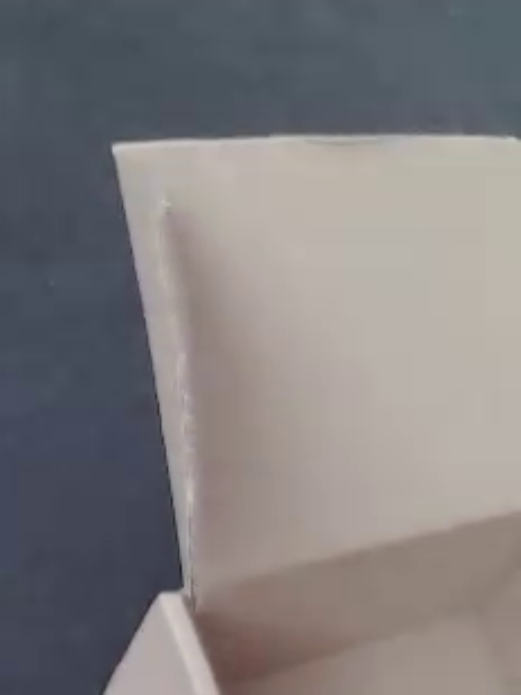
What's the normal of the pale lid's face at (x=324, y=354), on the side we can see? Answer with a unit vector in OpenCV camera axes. (0.50, -0.08, -0.86)
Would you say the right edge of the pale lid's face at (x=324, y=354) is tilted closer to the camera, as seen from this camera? No
